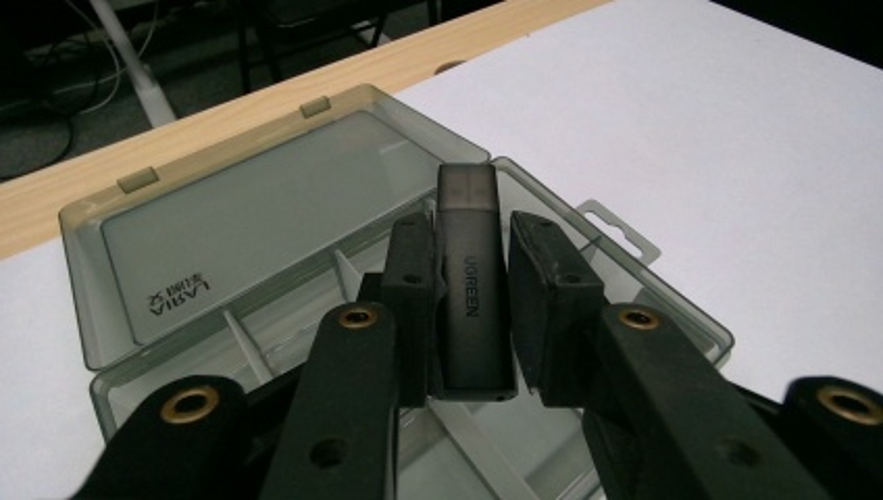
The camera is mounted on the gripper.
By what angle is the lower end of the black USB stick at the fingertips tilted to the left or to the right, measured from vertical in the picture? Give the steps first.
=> Ends: lower (477, 400); upper (466, 163)
Result: 3° to the right
